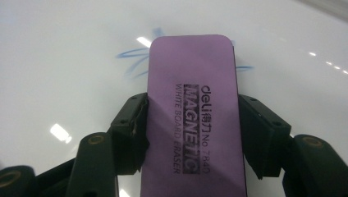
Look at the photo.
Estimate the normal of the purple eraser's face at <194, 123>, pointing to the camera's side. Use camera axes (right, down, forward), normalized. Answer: x=-0.08, y=-0.24, z=-0.97
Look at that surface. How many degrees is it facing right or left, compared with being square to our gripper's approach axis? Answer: left by 6 degrees
